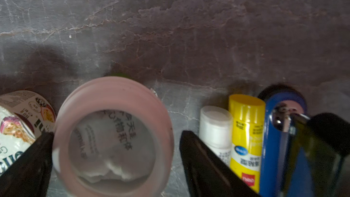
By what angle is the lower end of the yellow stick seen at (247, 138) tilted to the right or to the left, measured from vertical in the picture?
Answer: 1° left
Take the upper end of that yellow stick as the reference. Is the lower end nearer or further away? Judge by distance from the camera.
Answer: further away
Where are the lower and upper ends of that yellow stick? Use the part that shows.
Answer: (246, 188) and (248, 95)
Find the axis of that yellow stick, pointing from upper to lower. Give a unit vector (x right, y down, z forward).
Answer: x=-0.04, y=0.95, z=0.30
